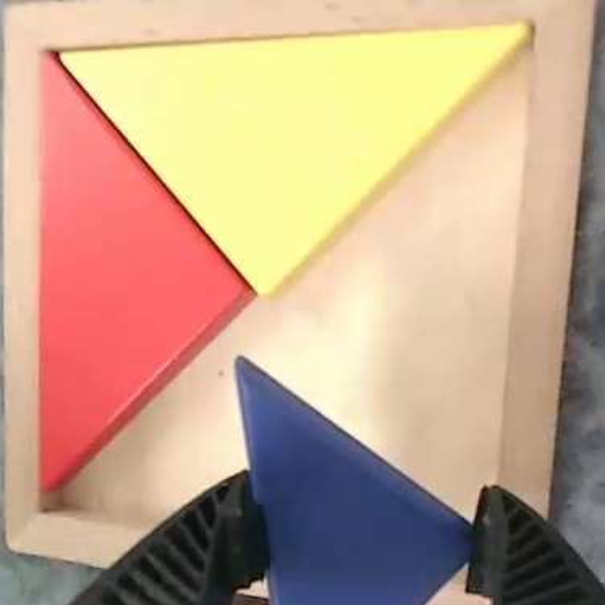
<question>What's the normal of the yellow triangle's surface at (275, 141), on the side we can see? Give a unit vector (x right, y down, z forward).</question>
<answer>[-0.37, -0.01, -0.93]</answer>
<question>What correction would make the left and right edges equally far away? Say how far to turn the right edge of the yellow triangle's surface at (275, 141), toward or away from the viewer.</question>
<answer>Turn it 24° away from the viewer.</answer>
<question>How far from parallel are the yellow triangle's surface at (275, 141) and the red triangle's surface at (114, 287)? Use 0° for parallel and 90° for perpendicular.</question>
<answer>2°.</answer>
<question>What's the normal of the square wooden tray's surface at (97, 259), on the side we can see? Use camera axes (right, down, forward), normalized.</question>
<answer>[-0.32, 0.07, -0.95]</answer>
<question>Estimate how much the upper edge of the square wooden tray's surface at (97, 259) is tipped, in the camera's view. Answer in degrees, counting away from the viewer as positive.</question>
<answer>-2</answer>
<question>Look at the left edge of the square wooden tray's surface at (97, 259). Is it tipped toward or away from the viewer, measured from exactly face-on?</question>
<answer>Away from the viewer.</answer>
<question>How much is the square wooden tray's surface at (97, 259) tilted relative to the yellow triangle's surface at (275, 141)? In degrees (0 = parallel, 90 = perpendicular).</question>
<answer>5°.</answer>
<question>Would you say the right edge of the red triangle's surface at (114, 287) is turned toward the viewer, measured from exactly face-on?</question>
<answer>Yes.</answer>
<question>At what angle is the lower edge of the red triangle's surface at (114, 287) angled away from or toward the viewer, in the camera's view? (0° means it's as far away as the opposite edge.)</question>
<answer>1° away from the viewer.</answer>
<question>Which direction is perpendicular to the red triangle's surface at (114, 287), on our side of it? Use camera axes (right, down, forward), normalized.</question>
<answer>[-0.38, 0.03, -0.92]</answer>
